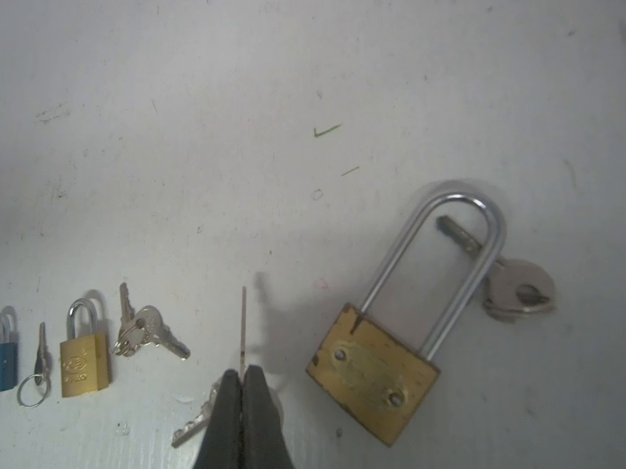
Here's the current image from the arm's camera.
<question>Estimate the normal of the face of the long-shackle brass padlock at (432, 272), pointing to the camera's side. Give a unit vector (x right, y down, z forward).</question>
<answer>x=-0.20, y=-0.16, z=-0.97</answer>
